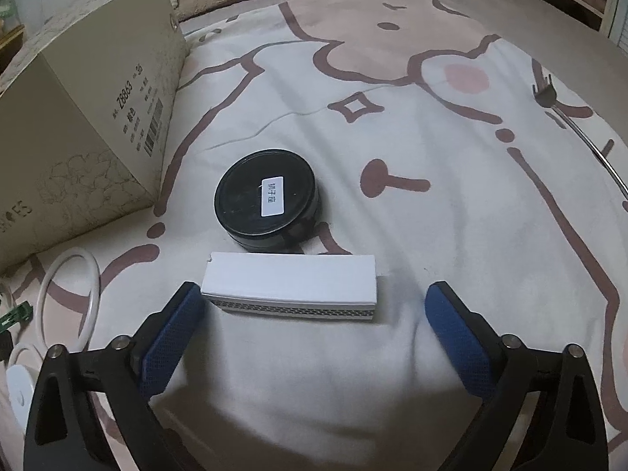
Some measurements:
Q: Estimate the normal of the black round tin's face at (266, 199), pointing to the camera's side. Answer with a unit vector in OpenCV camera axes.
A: x=-0.16, y=-0.41, z=-0.90
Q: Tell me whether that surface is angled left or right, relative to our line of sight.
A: left
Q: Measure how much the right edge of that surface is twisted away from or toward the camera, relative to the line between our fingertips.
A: 9° toward the camera
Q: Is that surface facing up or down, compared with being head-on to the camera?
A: up
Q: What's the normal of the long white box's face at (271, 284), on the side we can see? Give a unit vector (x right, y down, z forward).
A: x=-0.16, y=-0.47, z=-0.87
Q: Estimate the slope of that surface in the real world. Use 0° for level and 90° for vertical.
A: 3°
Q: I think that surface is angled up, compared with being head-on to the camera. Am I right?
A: yes
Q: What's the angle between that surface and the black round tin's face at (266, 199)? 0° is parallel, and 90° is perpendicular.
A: 4°
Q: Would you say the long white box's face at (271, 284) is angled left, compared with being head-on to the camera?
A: yes
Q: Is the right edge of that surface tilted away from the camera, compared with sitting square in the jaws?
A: no
